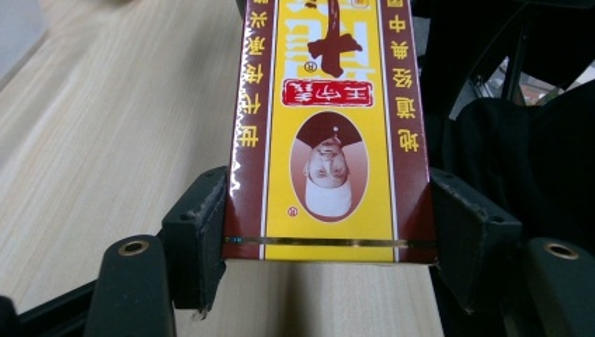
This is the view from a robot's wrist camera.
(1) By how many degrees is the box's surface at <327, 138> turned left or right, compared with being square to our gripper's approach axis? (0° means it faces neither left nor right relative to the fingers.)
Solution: left by 1 deg
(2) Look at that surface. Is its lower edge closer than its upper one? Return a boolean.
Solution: true
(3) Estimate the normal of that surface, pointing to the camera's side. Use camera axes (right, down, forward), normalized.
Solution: x=-0.01, y=-0.33, z=-0.94
